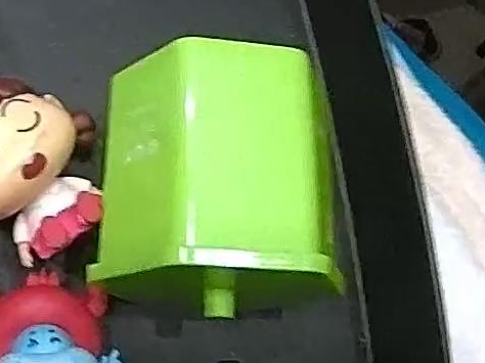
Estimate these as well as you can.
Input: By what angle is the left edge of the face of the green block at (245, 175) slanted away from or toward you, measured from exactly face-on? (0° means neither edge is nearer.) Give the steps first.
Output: Normal (right, down, forward): x=0.22, y=-0.33, z=-0.92
Result: Toward by 14°.
